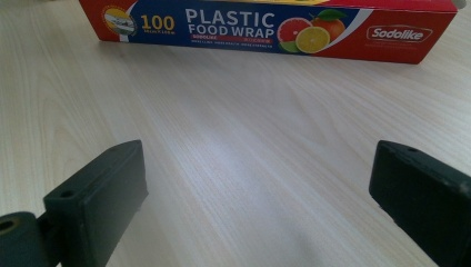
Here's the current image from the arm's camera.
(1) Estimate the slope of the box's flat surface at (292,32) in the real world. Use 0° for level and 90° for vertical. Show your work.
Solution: Normal (right, down, forward): [-0.17, 0.76, -0.63]
Up: [-0.03, -0.57, -0.82]
Result: 85 deg.
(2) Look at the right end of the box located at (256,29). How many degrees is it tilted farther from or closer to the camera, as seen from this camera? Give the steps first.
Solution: Ends: right (446,36); left (84,24)
Axis, left to right (right, down, forward): [0.99, 0.10, -0.14]
Result: Closer by 7 deg.
